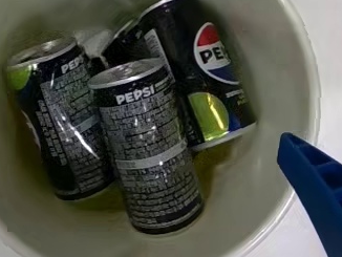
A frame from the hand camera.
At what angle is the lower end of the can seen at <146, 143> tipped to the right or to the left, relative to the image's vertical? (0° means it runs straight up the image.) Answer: right by 15 deg
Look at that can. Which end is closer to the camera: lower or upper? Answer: upper
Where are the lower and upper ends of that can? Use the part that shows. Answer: <170, 231> and <124, 63>
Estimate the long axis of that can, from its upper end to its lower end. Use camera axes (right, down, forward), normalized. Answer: [0.24, 0.93, 0.29]
